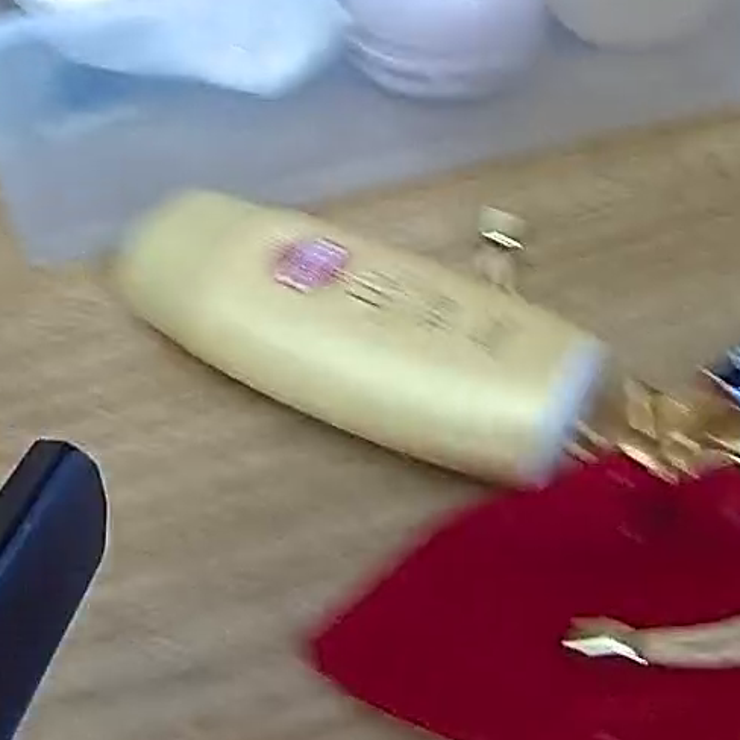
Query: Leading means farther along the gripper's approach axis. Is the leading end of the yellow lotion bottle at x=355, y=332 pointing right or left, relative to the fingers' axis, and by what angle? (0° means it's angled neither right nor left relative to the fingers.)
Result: 64 degrees left.
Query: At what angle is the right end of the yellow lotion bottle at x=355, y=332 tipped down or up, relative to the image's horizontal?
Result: 23 degrees down.
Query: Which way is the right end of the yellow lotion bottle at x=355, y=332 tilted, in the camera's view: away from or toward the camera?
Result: Toward the camera.
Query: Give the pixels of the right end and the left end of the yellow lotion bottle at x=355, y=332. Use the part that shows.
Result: x=589, y=428 and x=124, y=229
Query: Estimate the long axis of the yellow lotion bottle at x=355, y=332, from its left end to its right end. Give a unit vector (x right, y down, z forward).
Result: (0.85, 0.37, -0.36)
